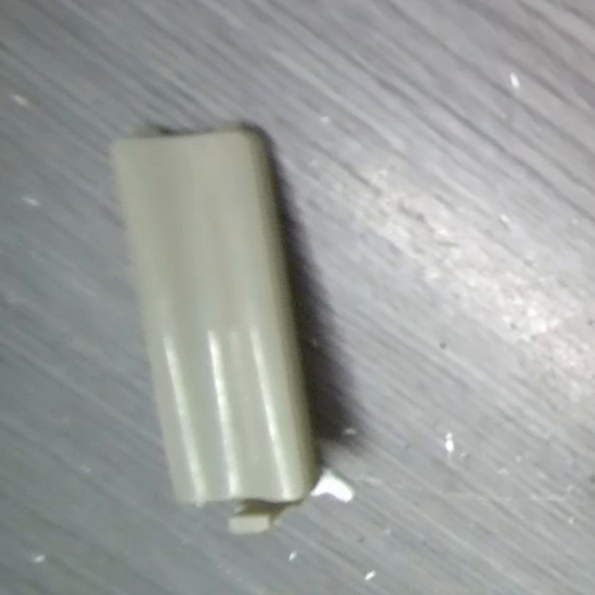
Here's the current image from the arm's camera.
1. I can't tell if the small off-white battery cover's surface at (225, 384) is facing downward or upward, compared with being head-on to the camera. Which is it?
Down
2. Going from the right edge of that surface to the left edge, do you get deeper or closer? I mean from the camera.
Deeper
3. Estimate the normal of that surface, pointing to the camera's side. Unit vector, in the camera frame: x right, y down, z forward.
x=-0.63, y=0.11, z=-0.76
